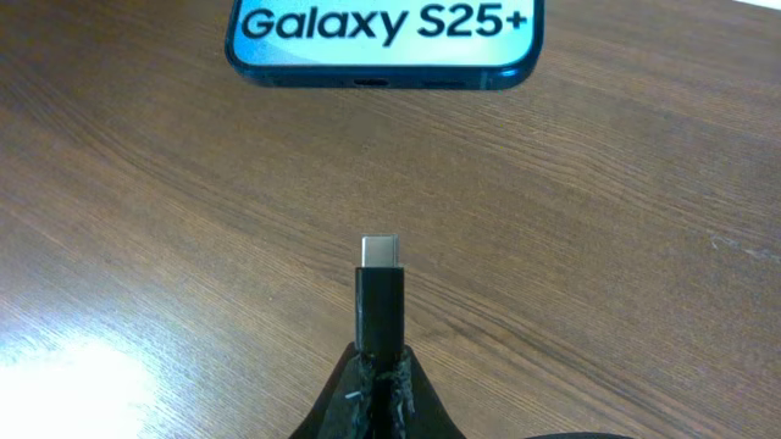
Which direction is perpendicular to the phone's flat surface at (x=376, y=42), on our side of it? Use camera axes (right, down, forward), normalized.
(-0.12, -0.19, -0.98)

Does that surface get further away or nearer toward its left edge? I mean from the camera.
further away

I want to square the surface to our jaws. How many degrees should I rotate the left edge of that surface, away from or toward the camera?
turn it 7 degrees toward the camera

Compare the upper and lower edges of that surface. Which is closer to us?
lower

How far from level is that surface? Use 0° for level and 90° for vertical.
9 degrees

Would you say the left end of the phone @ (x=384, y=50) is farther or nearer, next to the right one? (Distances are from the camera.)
farther

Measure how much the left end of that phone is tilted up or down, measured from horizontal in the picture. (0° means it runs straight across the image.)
1 degree down

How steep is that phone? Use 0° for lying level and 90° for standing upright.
2 degrees

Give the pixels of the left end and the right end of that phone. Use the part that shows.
(x=226, y=53) and (x=541, y=49)

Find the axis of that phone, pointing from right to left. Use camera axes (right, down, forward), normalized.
(-0.99, -0.05, 0.14)

